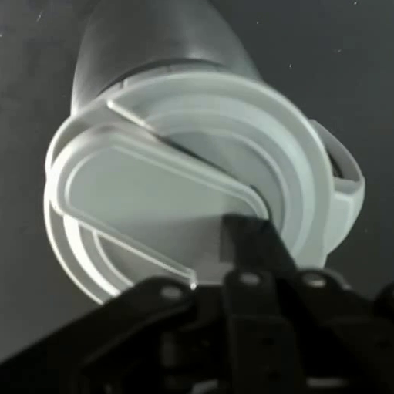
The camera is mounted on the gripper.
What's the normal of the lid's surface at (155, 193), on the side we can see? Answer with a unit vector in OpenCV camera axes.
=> [0.15, 0.39, -0.91]
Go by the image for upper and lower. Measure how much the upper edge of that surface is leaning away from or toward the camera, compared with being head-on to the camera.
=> toward by 23°
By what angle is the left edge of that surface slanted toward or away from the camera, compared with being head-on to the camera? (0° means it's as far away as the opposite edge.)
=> toward by 5°
